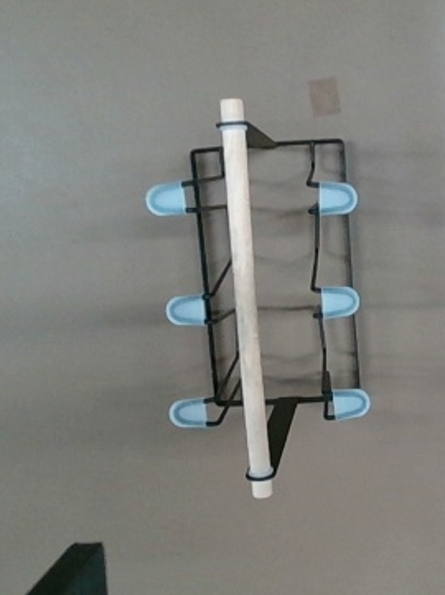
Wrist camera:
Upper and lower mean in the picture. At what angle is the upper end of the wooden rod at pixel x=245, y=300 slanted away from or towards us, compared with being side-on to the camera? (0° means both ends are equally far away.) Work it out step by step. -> Ends: upper x=230, y=99; lower x=261, y=499
Axis, lower to upper (right, down, forward): [-0.08, -1.00, -0.04]
Result: 3° towards
